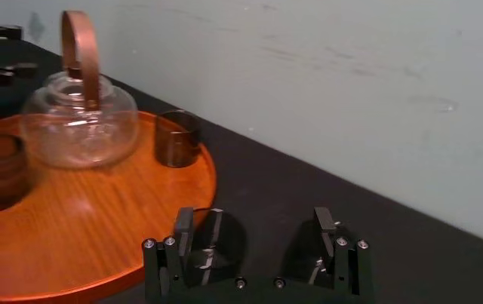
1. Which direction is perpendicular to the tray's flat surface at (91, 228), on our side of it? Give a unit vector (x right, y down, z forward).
(0.16, -0.83, -0.53)
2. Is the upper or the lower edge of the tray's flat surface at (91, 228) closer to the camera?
Lower
